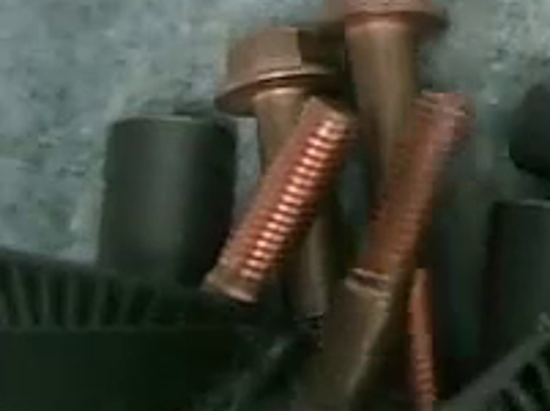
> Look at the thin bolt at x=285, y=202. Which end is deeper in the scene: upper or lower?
The lower end.
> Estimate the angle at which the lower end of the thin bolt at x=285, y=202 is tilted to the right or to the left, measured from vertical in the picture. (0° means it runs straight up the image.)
To the left by 30°.
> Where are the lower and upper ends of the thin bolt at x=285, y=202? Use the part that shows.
x=229, y=299 and x=339, y=108
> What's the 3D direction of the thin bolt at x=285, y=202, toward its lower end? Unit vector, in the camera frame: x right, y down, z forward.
[-0.45, 0.87, 0.21]
